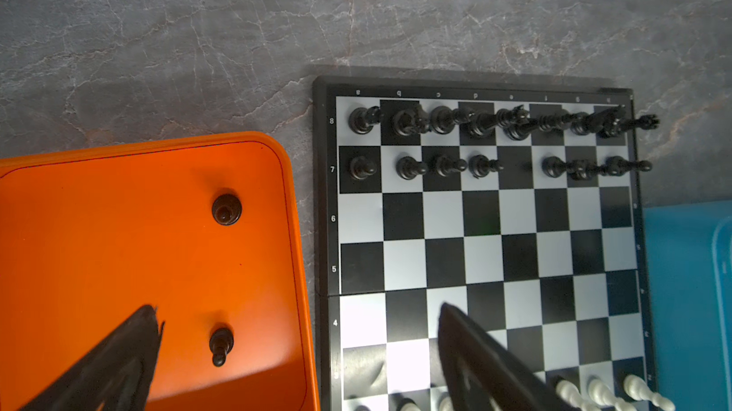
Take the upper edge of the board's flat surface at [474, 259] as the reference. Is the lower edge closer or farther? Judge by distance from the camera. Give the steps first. Normal (right, down, forward): (0.37, 0.10, -0.92)
Result: Farther.
